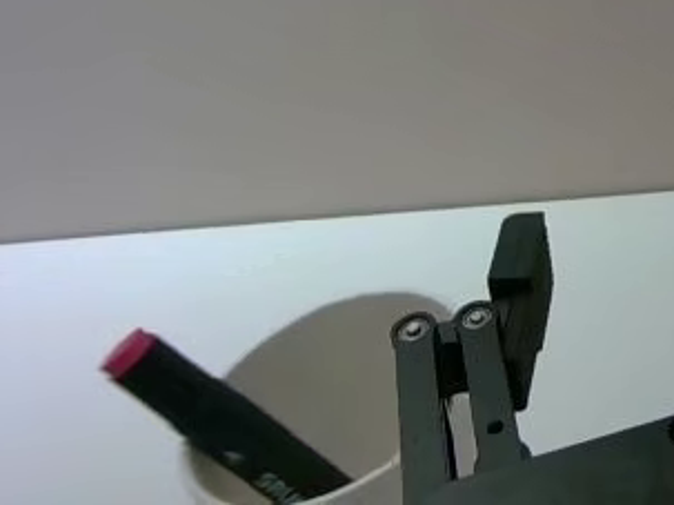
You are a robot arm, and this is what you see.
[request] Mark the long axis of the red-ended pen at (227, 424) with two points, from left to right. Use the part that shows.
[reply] (114, 350) and (337, 496)
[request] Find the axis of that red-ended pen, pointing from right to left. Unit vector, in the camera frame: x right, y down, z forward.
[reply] (-0.69, -0.60, -0.40)
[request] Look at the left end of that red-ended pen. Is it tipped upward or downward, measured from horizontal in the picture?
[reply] Up.
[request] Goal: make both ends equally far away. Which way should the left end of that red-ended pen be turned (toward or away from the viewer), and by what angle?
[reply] Turn it away from the viewer by 25°.
